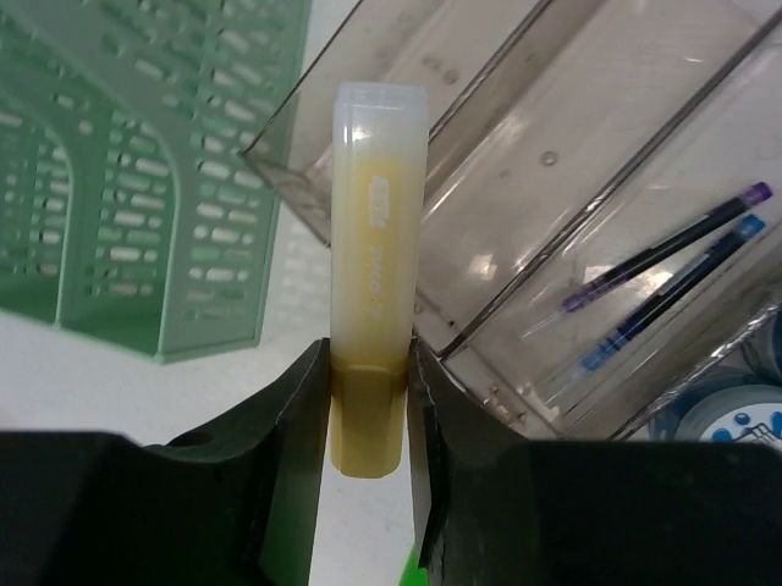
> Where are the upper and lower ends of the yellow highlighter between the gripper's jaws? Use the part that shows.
column 382, row 83 and column 364, row 477
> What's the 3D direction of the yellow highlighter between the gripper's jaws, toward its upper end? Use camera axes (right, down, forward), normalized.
[0.05, -0.94, -0.33]
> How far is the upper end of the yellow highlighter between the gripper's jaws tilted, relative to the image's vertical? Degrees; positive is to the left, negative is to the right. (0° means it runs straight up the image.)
-3
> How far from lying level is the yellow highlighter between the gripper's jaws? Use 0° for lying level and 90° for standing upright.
16°.
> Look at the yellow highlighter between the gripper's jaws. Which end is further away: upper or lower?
The lower end.
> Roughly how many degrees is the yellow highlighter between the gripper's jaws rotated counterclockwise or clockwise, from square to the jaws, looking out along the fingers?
Clockwise by 3°.
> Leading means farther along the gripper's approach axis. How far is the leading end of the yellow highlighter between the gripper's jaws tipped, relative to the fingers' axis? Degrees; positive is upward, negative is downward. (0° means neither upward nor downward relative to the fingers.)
59
